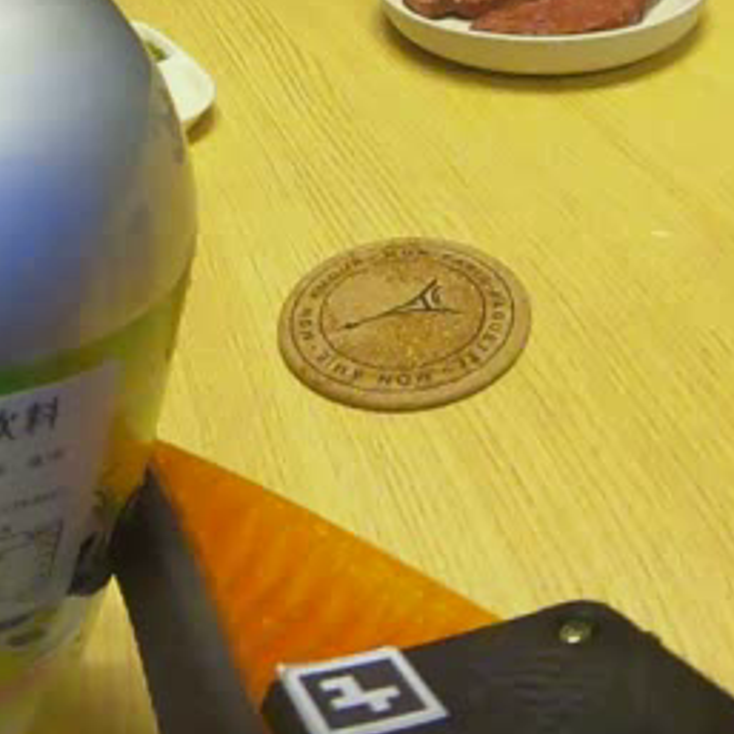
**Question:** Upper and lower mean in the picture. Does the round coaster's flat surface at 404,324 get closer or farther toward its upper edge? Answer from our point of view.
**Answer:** Farther

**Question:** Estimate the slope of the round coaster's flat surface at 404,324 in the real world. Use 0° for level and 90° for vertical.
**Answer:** 1°

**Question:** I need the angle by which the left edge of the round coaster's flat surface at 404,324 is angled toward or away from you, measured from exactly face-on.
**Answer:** Toward by 5°

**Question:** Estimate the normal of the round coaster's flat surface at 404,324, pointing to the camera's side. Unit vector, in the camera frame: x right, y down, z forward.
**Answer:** [0.04, -0.66, -0.75]

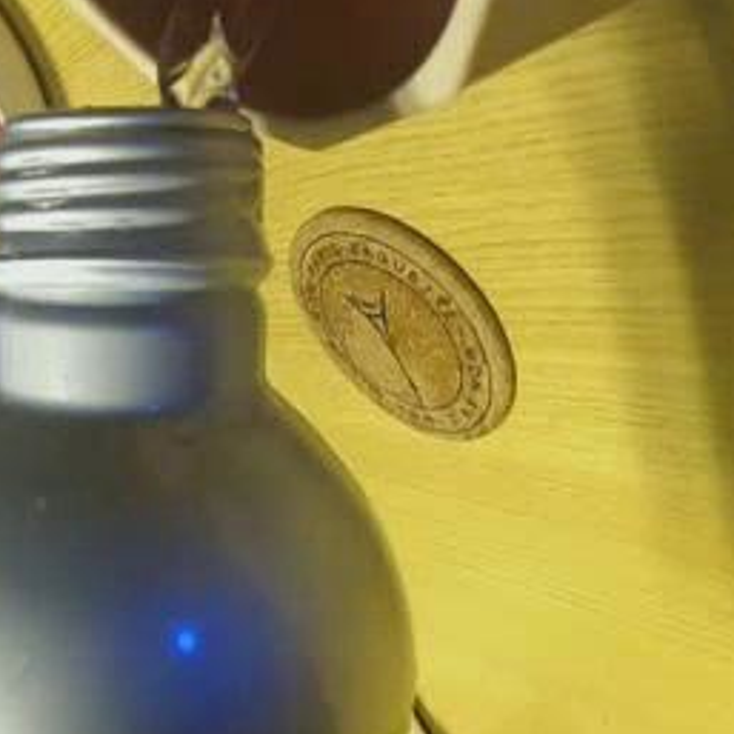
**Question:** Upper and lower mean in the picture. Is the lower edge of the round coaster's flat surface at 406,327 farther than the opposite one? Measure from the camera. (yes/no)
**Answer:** Yes

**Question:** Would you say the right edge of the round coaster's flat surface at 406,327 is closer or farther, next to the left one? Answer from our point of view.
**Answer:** Closer

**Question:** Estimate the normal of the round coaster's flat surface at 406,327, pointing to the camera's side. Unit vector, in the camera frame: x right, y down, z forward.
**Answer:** [-0.66, 0.51, -0.55]

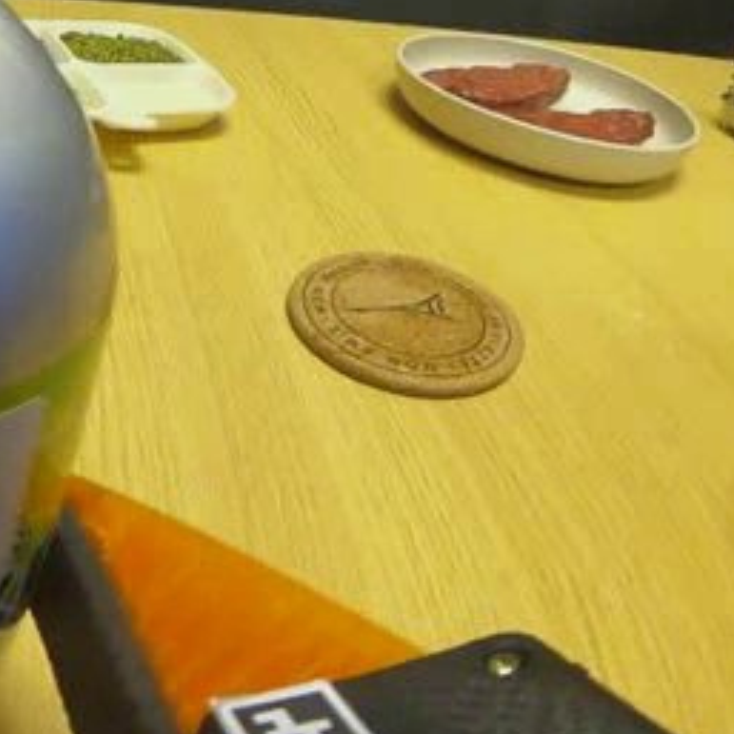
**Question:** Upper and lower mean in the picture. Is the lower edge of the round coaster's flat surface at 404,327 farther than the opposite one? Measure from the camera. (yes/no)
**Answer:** No

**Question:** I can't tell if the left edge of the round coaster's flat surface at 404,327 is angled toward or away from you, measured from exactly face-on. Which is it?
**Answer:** Toward

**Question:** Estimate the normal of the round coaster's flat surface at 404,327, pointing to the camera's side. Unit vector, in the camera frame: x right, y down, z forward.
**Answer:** [0.32, -0.76, -0.57]

